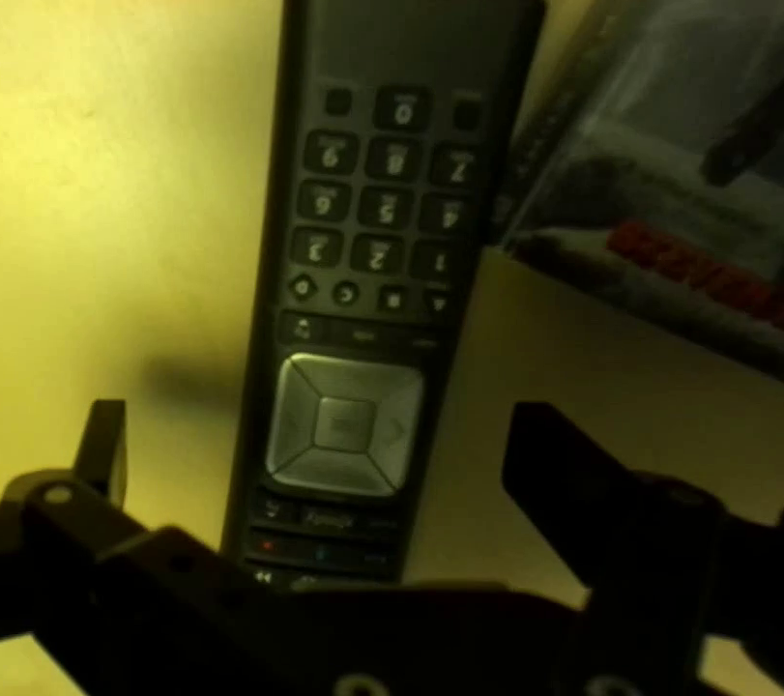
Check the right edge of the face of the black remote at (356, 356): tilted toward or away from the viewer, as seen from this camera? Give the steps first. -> Normal (right, down, forward): x=0.19, y=0.32, z=-0.93
Result: away
